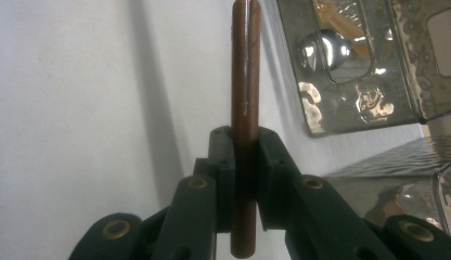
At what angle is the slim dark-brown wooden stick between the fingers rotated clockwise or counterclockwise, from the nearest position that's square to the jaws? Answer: counterclockwise by 1 degree
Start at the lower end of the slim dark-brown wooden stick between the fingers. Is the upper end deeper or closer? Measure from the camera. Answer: closer
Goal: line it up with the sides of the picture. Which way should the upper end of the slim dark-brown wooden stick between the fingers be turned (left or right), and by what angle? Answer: 0 degrees
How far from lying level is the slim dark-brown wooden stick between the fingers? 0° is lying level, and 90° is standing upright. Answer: 15 degrees
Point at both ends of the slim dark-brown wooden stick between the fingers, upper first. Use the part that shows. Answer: (x=245, y=0) and (x=246, y=257)
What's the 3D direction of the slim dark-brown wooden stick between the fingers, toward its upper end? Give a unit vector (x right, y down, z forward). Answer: x=-0.01, y=-0.99, z=-0.13
